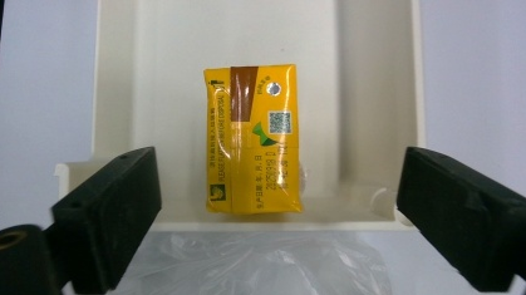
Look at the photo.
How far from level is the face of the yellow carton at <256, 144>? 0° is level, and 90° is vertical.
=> 2°
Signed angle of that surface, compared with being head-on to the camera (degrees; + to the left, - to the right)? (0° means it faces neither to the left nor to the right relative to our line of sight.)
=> 2
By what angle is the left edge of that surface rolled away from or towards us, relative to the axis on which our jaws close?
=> away from us by 1°
